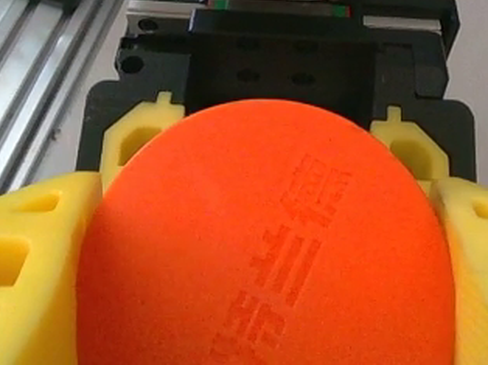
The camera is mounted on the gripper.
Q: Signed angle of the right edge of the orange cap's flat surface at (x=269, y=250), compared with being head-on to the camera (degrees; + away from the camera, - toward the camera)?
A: 3
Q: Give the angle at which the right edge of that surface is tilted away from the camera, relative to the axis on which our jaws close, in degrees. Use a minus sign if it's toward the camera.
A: 3
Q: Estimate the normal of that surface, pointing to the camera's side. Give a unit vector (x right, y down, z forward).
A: [0.02, -0.23, -0.97]
